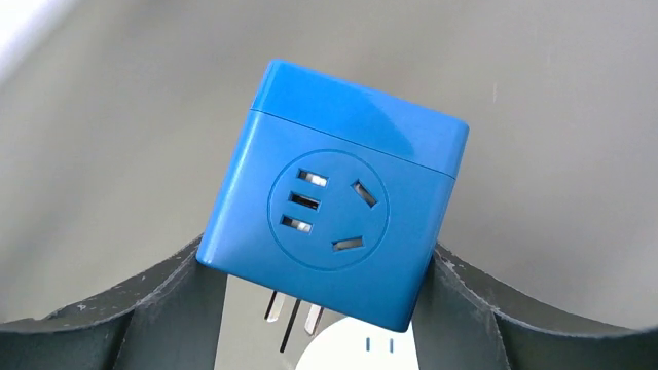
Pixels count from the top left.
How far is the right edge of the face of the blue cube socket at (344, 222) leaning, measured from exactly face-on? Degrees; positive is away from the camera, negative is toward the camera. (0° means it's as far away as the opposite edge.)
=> 4
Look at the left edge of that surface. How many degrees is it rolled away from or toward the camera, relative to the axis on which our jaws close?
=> 1 degree toward
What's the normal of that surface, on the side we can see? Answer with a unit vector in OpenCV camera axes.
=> [0.03, -0.10, -1.00]
